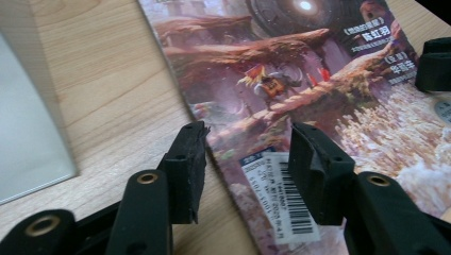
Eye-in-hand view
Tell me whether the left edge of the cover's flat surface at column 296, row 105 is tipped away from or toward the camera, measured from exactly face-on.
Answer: toward the camera
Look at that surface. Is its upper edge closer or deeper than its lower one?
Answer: deeper
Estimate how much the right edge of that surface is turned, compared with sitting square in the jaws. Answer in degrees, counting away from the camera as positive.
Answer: 12
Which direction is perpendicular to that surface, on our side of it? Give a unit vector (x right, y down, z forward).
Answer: [0.21, -0.43, -0.88]
